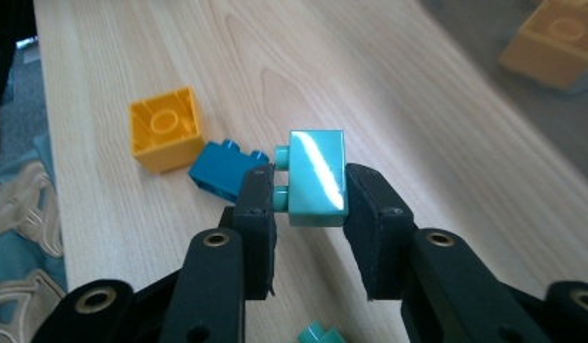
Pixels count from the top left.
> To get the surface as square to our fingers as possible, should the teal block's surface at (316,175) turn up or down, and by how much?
Turn it down by 42°
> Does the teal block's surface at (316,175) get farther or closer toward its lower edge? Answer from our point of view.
Closer
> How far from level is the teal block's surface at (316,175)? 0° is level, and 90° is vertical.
9°
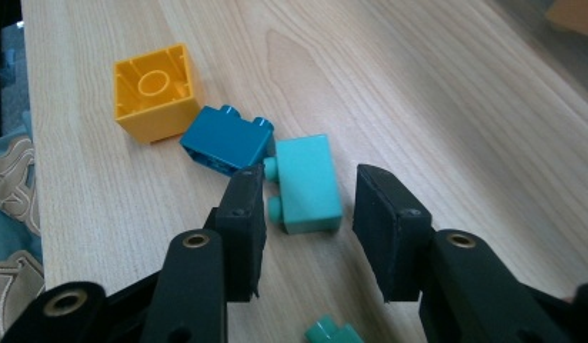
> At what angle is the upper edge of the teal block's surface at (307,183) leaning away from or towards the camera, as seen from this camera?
Away by 20°
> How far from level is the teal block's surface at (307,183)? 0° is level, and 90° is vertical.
3°
